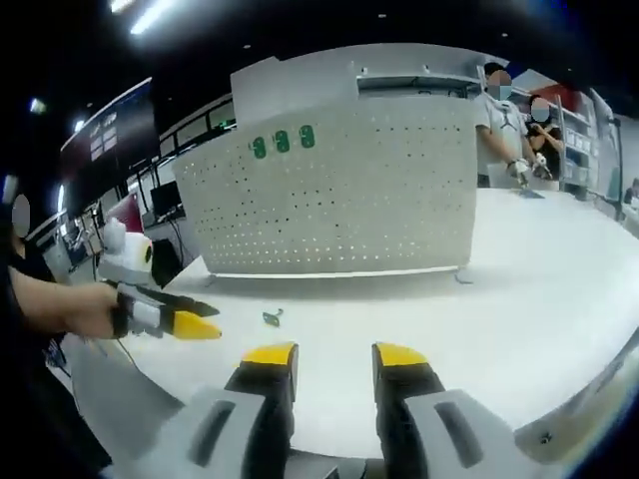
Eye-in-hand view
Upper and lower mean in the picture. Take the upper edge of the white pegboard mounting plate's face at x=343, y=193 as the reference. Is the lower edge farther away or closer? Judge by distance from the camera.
farther away

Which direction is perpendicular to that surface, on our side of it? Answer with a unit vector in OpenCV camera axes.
[-0.22, 0.44, -0.87]

